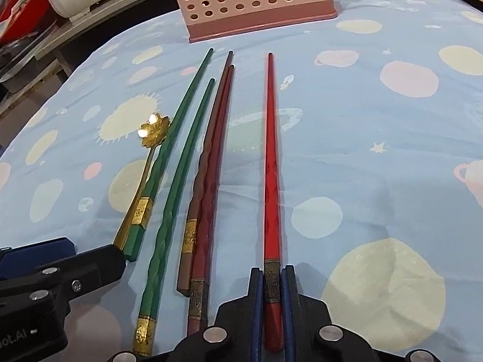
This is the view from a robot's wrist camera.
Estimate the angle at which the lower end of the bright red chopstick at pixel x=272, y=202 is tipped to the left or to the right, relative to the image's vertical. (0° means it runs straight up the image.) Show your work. Ends: lower x=274, y=352; upper x=270, y=53
Result: to the right by 1°
